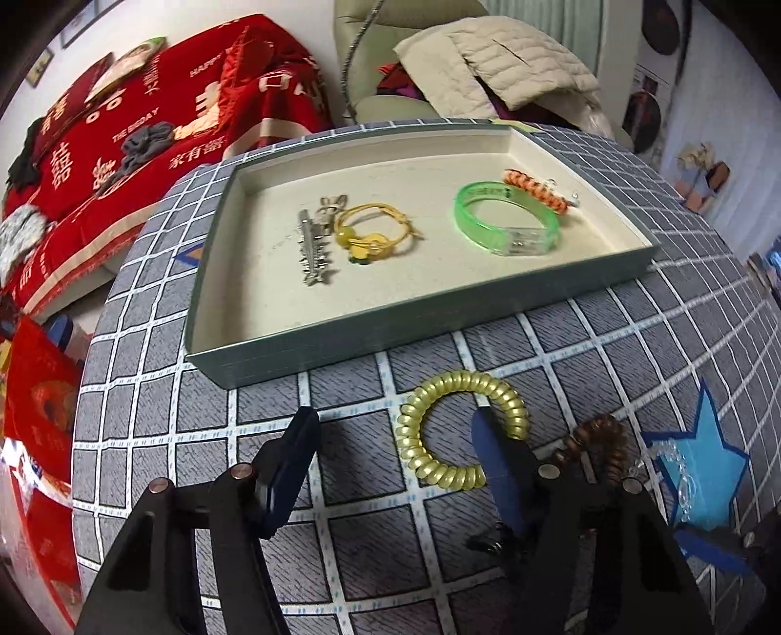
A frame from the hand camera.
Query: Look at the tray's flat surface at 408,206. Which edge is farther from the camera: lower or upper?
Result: Upper
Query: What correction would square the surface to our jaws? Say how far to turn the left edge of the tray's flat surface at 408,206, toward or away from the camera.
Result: Turn it toward the camera by 3°
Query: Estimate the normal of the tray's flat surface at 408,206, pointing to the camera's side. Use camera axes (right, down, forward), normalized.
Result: x=-0.04, y=-0.60, z=-0.80
